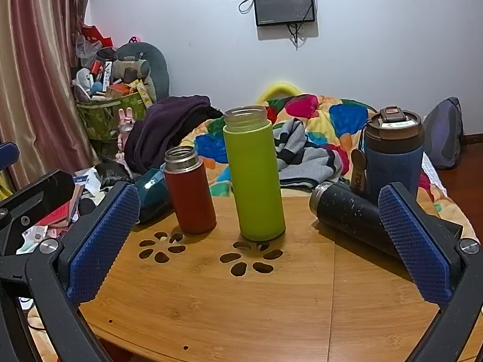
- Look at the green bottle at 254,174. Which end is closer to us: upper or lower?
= the upper end
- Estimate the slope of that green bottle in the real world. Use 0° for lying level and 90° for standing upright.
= 88°
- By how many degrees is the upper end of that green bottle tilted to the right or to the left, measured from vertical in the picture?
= 9° to the left
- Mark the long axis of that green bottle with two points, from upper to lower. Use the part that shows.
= 244,107 and 265,240
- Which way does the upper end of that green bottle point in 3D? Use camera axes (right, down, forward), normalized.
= (-0.15, -0.89, -0.42)
